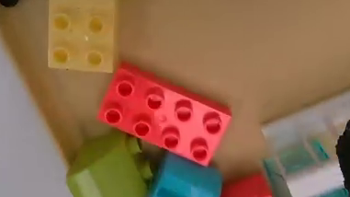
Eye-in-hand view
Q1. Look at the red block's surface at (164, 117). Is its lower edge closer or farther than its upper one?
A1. Farther

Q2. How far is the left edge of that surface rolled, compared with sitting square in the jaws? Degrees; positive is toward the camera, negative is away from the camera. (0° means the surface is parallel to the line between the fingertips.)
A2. -3

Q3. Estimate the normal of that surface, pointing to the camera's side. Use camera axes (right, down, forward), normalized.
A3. [-0.01, 0.36, -0.93]

